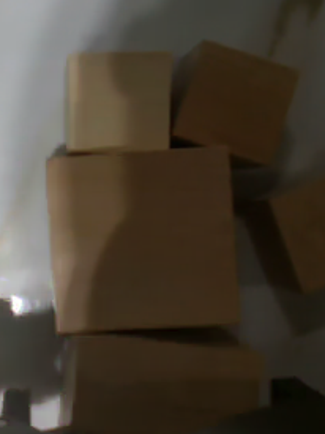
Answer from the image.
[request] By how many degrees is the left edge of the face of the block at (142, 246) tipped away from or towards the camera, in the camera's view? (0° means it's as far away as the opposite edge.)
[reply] Towards the camera by 7 deg.
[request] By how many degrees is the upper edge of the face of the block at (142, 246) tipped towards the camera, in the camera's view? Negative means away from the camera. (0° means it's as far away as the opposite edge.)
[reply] -6
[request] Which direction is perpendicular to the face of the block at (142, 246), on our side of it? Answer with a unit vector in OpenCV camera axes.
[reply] (0.14, -0.14, -0.98)
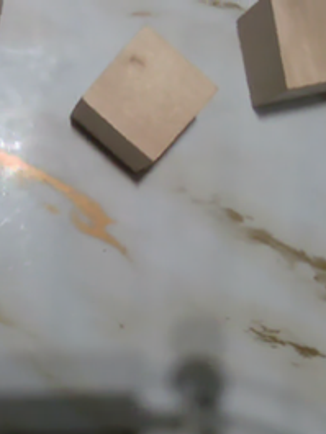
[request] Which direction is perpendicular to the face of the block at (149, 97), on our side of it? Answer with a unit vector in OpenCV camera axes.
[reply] (0.23, -0.04, -0.97)
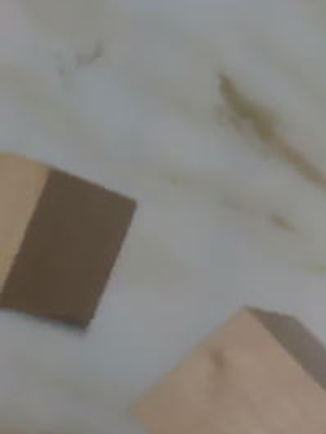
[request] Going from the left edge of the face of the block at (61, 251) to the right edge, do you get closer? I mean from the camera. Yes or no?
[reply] No.
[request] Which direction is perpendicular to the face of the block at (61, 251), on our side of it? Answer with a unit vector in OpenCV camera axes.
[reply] (0.81, 0.26, -0.53)
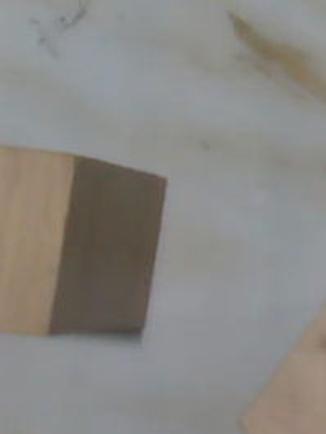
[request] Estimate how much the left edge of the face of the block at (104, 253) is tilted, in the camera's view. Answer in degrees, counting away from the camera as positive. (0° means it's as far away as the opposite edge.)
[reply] -58
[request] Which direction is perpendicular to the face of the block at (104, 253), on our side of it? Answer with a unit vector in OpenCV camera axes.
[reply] (0.88, 0.11, -0.47)
